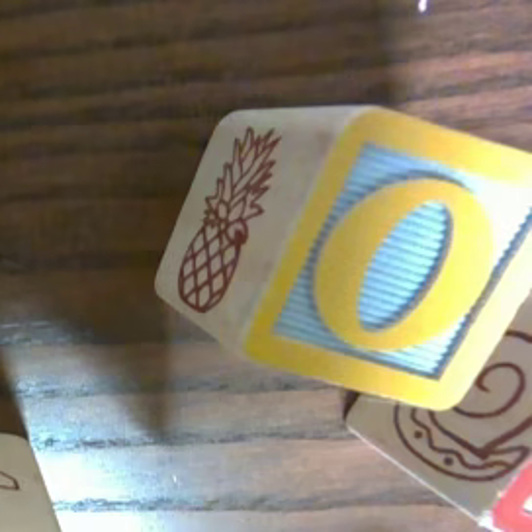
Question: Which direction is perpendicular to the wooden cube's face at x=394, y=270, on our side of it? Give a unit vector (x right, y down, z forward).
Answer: [0.43, 0.23, -0.88]

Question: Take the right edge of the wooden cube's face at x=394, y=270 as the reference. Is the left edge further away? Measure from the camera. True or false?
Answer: false

